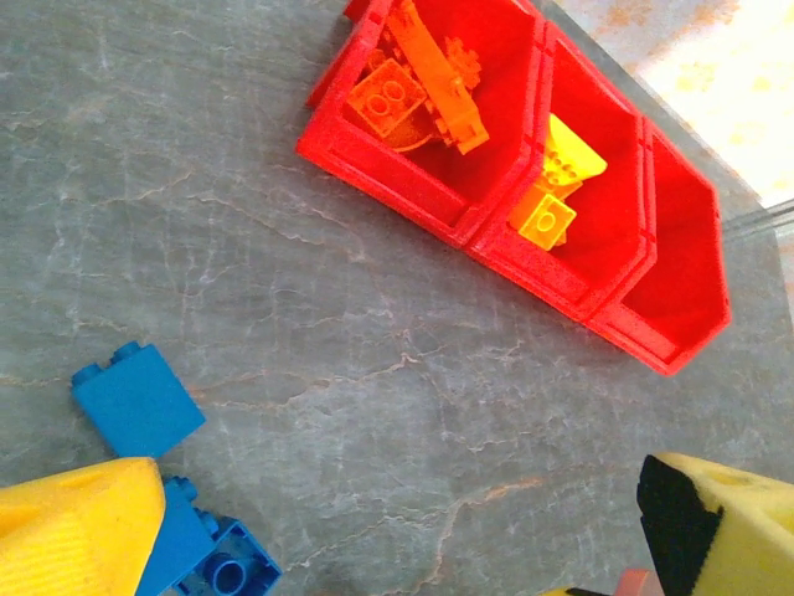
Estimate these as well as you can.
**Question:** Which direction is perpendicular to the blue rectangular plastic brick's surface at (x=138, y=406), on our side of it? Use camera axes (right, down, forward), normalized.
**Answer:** x=0.56, y=-0.25, z=-0.79

